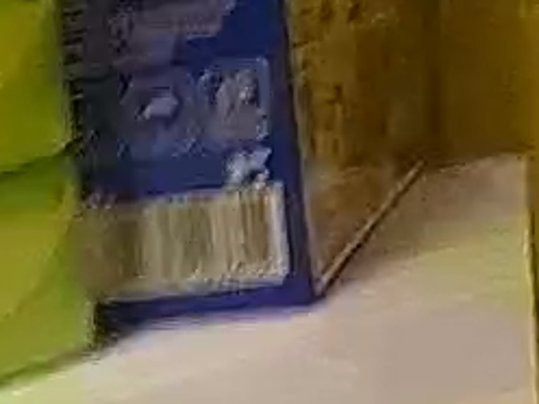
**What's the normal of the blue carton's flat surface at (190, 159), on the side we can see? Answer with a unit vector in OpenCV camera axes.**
[-0.16, 0.24, -0.96]

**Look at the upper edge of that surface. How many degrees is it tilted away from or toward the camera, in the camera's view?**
Toward by 13°

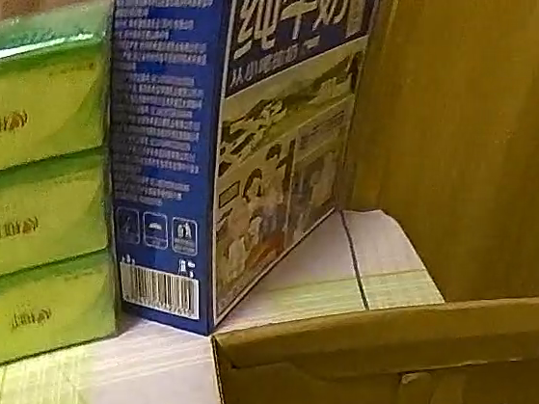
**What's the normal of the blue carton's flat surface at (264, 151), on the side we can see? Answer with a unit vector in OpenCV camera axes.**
[0.86, 0.25, -0.43]

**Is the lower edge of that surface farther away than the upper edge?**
Yes

